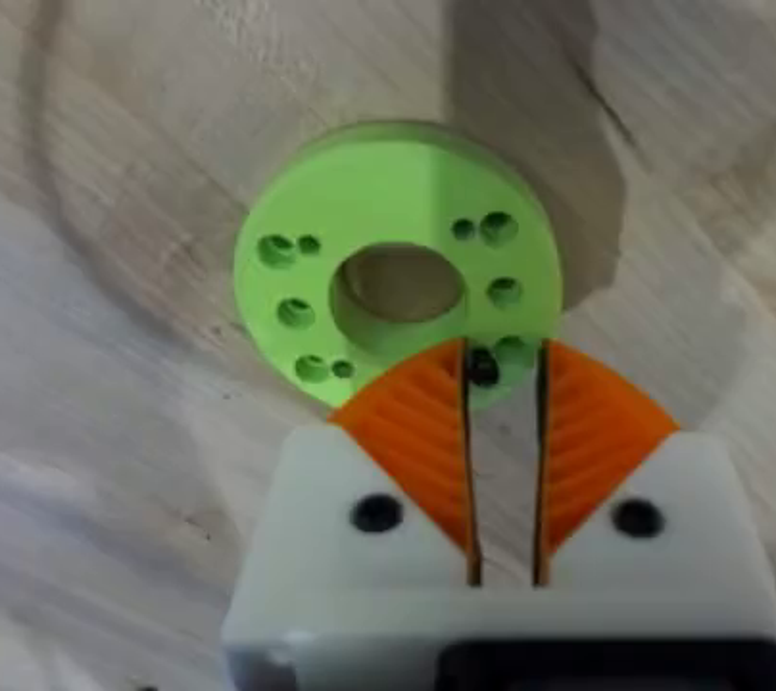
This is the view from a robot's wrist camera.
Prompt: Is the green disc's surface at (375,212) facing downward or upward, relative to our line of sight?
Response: Downward.

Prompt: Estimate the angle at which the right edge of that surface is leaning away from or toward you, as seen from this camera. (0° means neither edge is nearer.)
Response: Toward me by 6°.

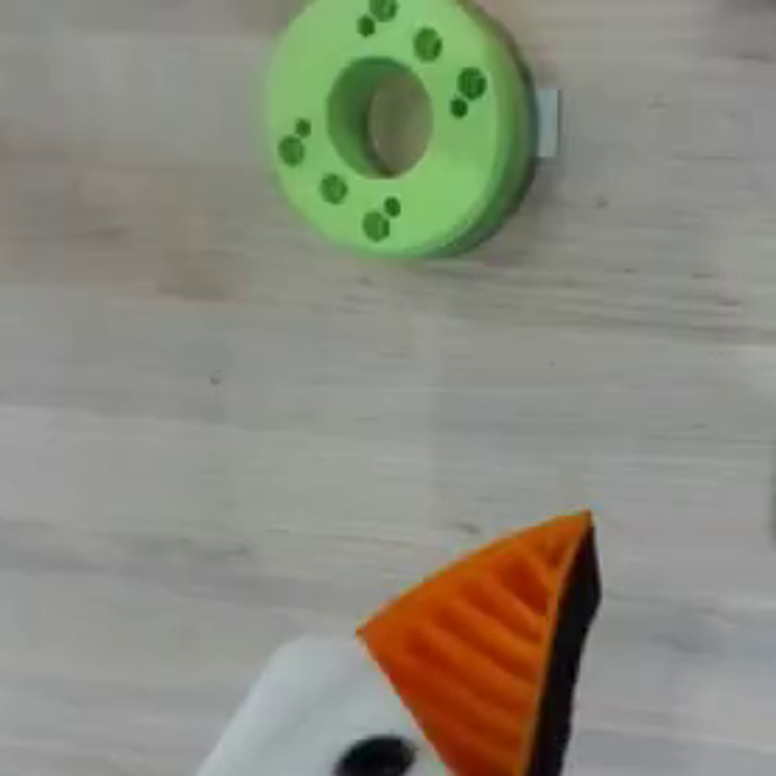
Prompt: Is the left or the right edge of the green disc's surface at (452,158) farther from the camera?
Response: The left edge.

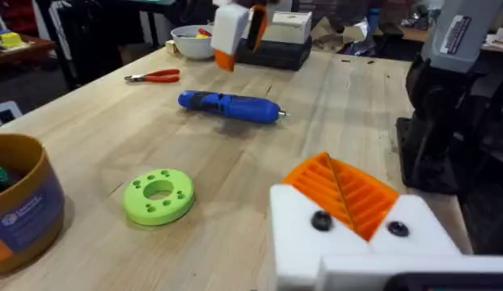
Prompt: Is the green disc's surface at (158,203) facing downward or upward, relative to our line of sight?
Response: Upward.

